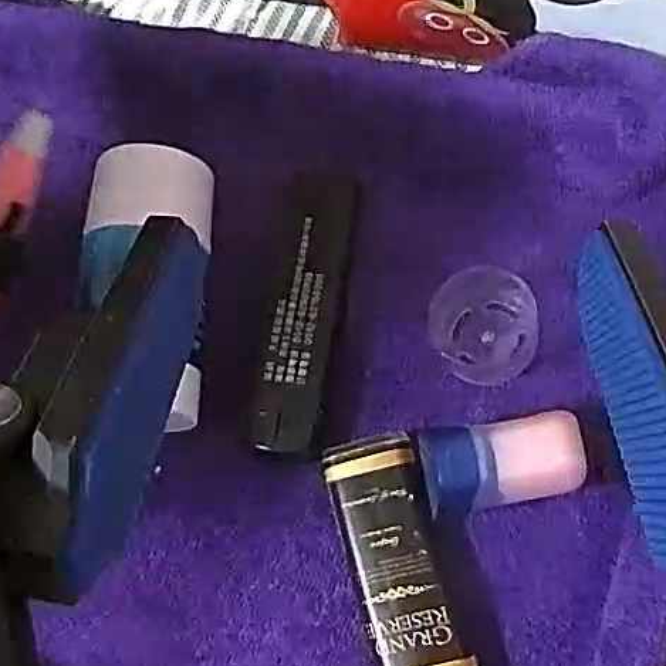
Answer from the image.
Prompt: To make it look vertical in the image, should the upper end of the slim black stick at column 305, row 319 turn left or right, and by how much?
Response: turn it left by 13°

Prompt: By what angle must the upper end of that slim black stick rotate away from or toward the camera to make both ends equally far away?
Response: turn it toward the camera by 17°

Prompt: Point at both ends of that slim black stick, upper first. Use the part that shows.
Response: column 337, row 180 and column 275, row 456

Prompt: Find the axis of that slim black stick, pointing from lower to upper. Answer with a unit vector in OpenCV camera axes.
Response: (0.20, -0.94, 0.27)

